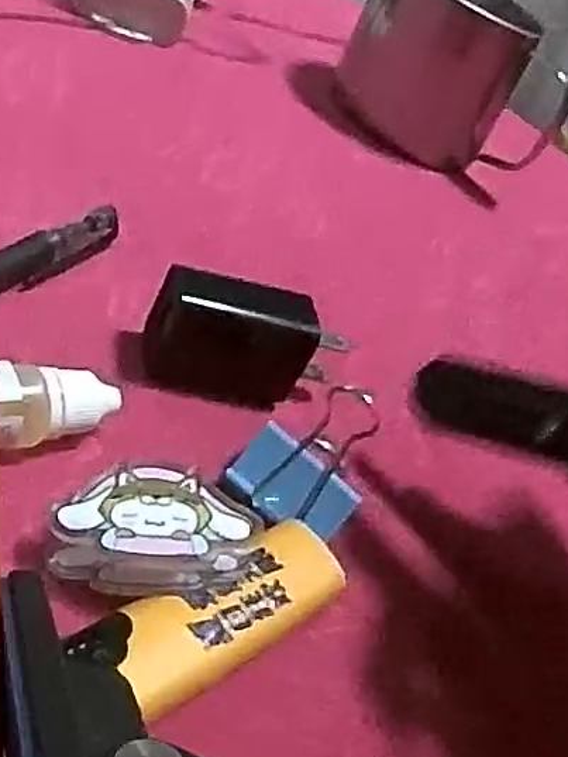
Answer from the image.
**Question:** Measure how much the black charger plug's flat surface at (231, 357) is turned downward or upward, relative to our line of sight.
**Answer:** Downward by 41 deg

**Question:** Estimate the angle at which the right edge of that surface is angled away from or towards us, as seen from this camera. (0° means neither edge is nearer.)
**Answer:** Away from us by 11 deg

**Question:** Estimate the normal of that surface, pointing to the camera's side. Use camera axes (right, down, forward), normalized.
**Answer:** x=0.19, y=0.67, z=-0.72

